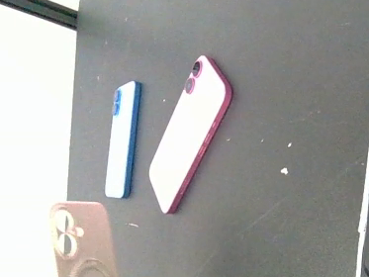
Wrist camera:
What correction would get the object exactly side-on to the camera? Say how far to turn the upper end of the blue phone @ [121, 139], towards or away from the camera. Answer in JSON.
{"turn": "towards", "degrees": 6}

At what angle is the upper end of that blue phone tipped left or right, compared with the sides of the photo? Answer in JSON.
{"direction": "right", "degrees": 6}

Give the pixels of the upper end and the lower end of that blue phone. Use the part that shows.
[128, 80] and [116, 197]

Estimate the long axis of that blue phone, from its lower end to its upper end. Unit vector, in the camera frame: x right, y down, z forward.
x=0.12, y=-0.99, z=0.12

